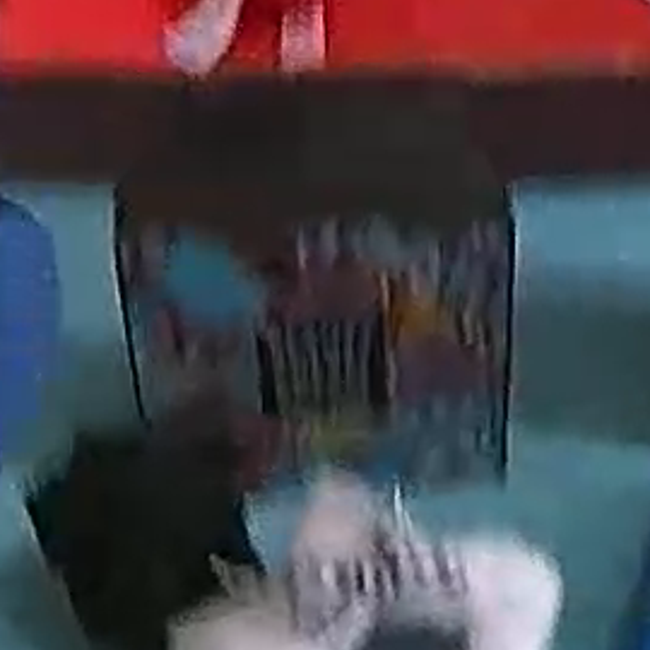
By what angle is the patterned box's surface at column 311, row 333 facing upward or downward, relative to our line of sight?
Down by 39 deg.
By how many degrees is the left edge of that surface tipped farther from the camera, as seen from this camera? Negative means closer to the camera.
-6
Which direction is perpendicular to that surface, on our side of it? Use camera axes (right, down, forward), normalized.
[0.08, 0.63, -0.78]
